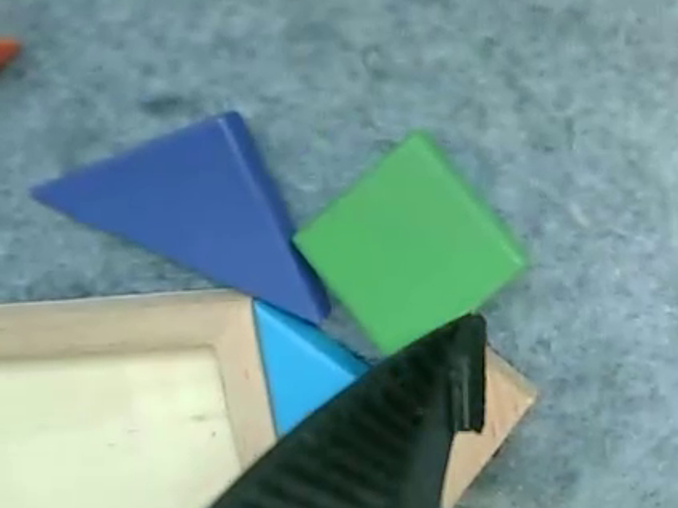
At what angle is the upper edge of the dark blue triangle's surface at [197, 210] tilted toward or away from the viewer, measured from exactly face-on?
Toward by 17°
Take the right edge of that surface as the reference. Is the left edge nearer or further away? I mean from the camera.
Further away
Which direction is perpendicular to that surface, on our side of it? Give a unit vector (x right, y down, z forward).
x=-0.30, y=0.31, z=-0.90
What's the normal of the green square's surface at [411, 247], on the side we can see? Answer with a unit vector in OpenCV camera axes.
x=-0.38, y=0.13, z=-0.92
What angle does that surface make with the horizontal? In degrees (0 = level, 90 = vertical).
10°
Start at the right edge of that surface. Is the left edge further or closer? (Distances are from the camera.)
Further
